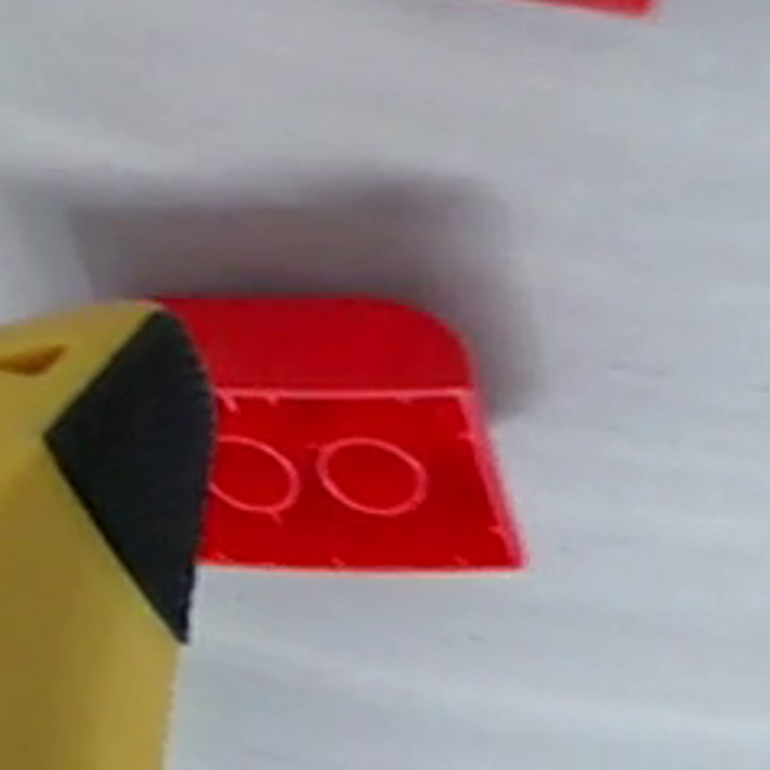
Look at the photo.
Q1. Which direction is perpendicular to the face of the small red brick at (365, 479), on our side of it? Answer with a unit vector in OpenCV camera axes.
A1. [-0.12, 0.52, -0.84]

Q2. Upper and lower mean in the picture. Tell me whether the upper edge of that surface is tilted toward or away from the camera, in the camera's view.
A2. toward the camera

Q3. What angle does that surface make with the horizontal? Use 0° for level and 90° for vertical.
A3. 6 deg

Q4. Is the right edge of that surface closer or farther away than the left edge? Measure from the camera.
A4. closer

